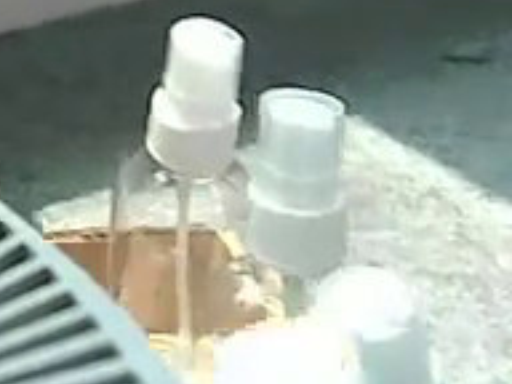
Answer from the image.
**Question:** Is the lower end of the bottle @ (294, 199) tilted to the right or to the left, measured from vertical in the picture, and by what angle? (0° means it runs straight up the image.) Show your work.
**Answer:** Ends: lower (286, 311); upper (302, 89)
Result: 4 degrees to the left

